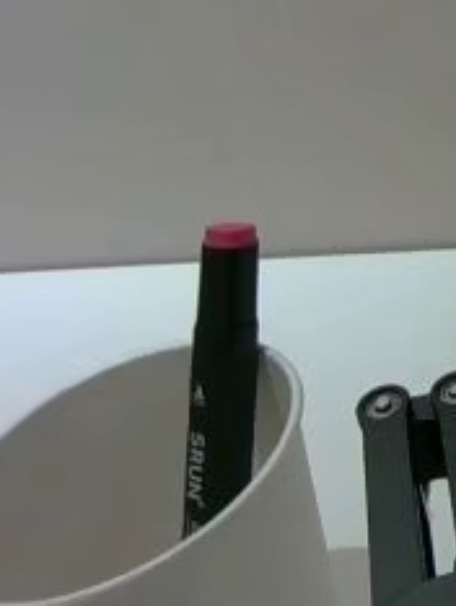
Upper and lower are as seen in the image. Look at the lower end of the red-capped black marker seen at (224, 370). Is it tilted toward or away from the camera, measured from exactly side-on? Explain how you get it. Ends: lower (211, 531); upper (235, 223)
Axis, upper to lower (right, down, forward): x=-0.02, y=0.97, z=0.25
Result: away
